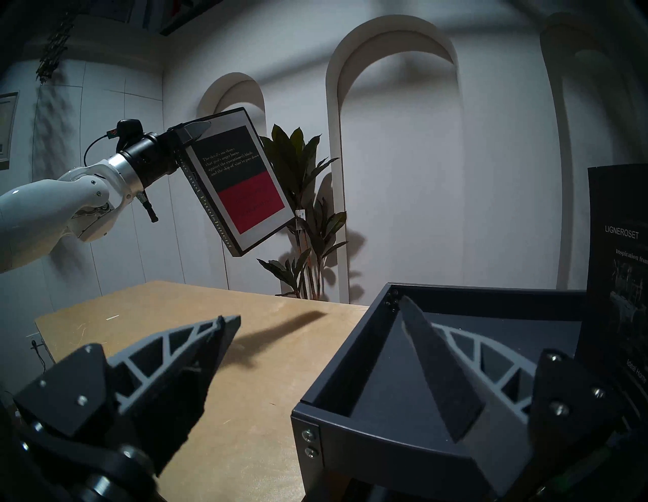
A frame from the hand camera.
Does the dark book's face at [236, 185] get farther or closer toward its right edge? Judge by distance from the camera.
Farther.
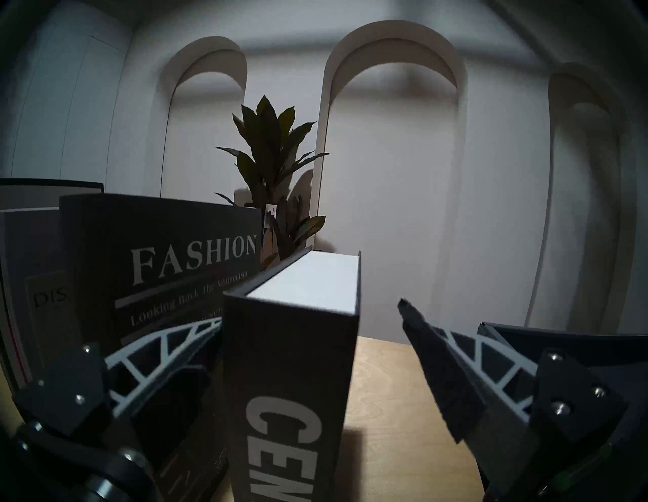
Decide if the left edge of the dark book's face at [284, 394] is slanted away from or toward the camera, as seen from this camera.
Away from the camera.
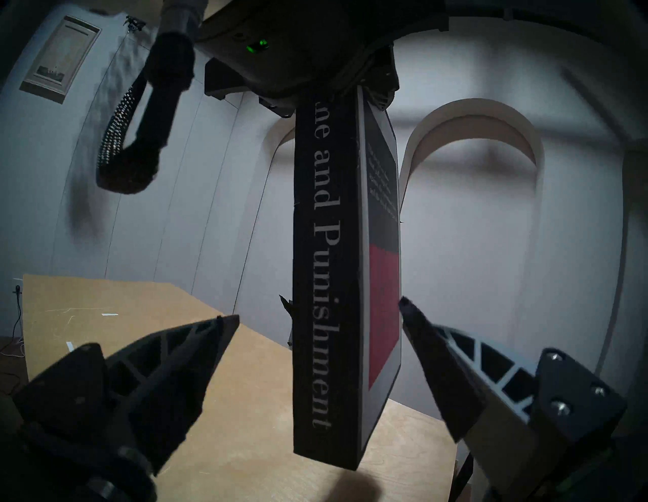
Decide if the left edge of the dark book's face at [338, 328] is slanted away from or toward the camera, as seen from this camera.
Away from the camera.
